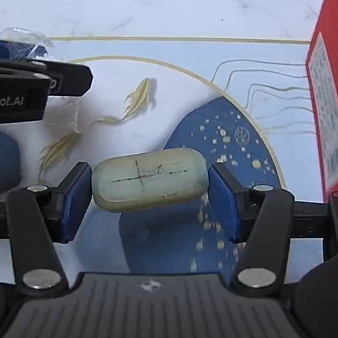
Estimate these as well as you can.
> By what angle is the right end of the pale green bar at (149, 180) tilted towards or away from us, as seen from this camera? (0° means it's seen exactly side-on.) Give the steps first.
Ends: right (207, 170); left (92, 189)
Axis, left to right (right, down, forward): x=0.98, y=-0.17, z=0.13
Result: Away by 4°.
